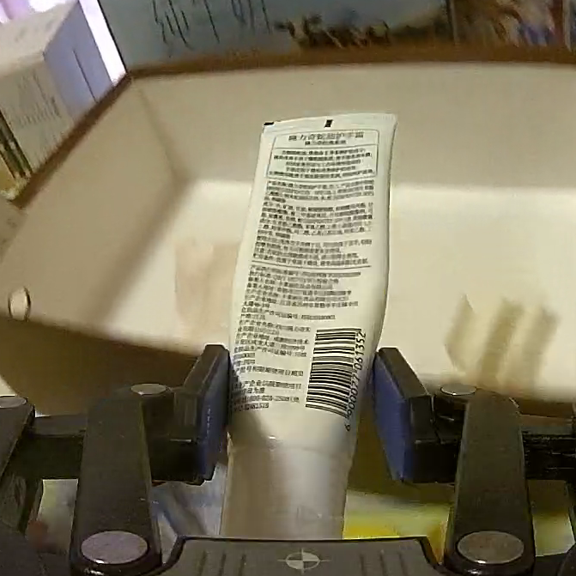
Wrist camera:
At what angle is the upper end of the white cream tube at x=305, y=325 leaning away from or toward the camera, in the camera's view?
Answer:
27 deg away from the camera
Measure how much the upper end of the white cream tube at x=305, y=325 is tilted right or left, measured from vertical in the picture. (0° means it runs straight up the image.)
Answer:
7 deg right
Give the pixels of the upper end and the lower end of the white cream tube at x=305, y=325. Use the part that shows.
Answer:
x=332, y=106 and x=277, y=543
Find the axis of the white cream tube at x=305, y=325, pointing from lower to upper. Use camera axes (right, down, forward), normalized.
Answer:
[0.13, -0.88, 0.46]
